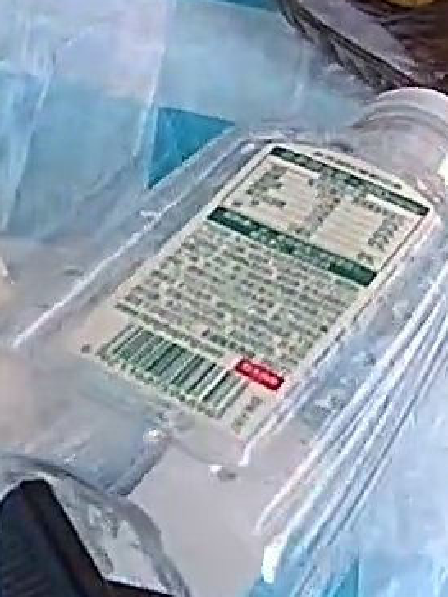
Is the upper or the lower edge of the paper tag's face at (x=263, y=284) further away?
upper
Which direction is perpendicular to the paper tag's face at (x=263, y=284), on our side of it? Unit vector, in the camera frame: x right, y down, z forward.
x=0.18, y=-0.68, z=-0.71
